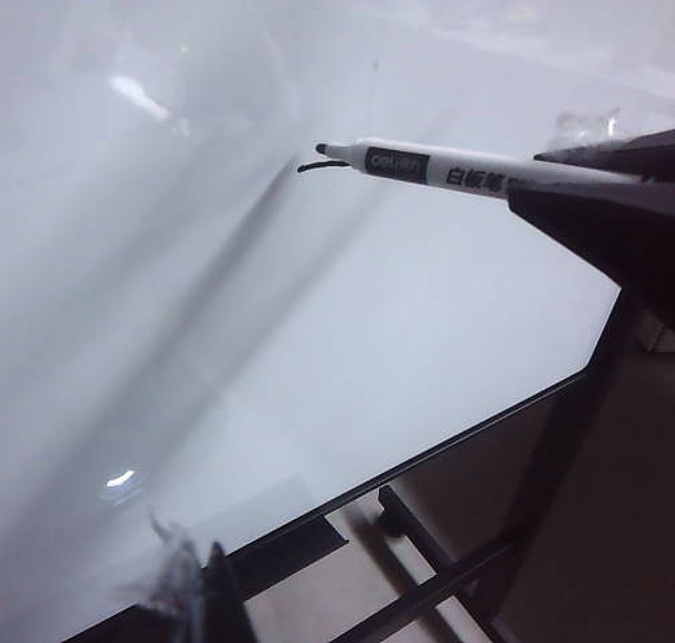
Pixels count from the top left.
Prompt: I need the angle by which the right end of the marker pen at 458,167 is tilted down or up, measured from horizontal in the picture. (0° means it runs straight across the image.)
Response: down by 6 deg

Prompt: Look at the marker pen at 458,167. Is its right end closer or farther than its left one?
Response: closer

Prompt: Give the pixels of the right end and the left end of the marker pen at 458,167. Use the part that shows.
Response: 640,185 and 300,151

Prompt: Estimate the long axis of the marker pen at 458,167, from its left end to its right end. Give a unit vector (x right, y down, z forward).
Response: (0.81, 0.25, -0.52)

